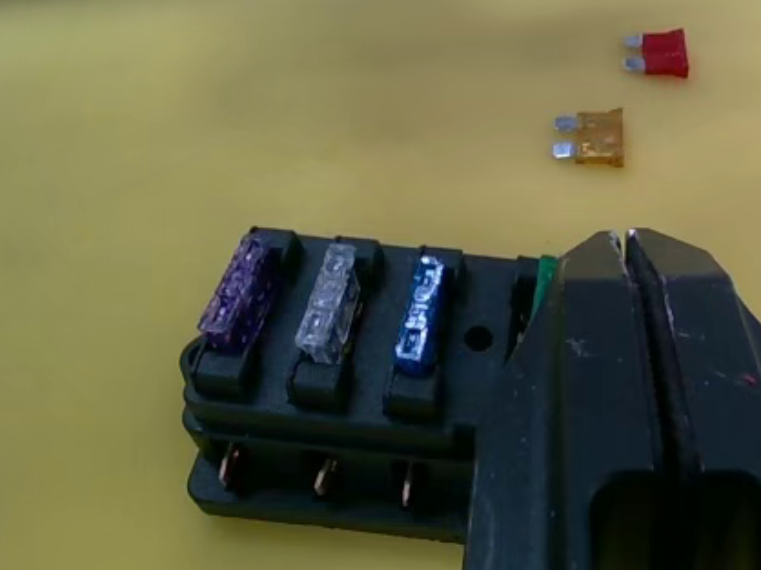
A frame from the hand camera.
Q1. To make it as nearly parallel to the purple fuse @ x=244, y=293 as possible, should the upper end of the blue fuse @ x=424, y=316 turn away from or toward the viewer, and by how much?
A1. 0 degrees.

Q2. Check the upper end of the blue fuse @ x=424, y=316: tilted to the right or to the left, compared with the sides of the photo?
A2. To the right.

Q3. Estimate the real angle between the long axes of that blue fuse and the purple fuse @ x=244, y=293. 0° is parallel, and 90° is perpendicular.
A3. 1 degree.

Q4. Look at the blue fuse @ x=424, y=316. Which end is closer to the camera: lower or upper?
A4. The lower end.

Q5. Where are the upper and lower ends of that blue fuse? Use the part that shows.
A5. x=436, y=258 and x=410, y=375

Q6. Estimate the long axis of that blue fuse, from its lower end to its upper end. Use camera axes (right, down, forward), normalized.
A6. (0.21, -0.84, 0.50)

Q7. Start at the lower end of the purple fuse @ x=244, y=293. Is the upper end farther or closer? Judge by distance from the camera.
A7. Farther.

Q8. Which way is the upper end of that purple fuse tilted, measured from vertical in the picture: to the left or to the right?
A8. To the right.

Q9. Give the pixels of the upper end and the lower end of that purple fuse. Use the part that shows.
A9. x=268, y=238 and x=219, y=351

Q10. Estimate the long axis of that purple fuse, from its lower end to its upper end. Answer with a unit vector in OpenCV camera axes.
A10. (0.23, -0.83, 0.50)

